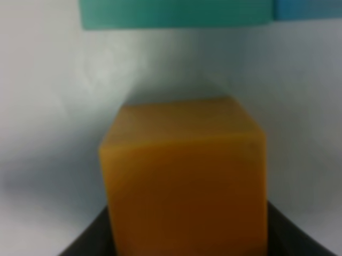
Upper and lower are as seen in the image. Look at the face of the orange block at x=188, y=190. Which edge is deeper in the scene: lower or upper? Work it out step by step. Normal (right, down, forward): x=0.01, y=0.33, z=-0.95
Result: the lower edge
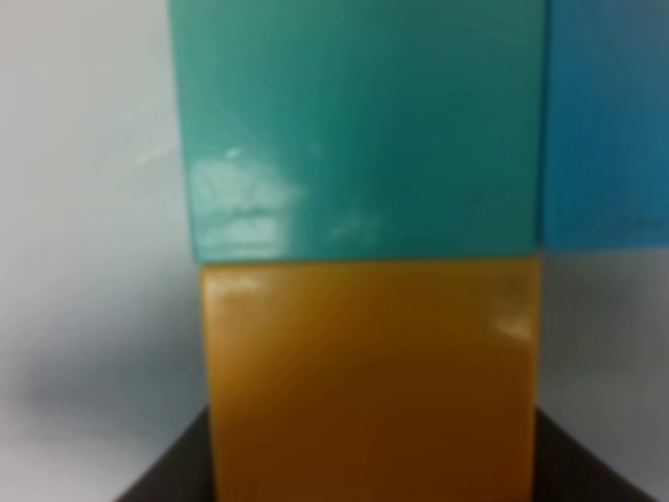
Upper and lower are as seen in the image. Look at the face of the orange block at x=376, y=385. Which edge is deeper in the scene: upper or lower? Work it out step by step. Normal (right, down, forward): x=-0.02, y=0.20, z=-0.98
Result: the lower edge
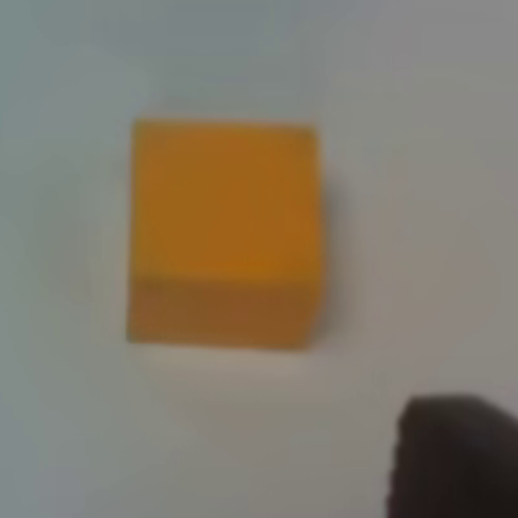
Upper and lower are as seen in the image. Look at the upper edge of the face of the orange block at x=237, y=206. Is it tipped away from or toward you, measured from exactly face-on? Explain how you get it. Normal (right, down, forward): x=0.12, y=-0.44, z=-0.89
Result: away from me
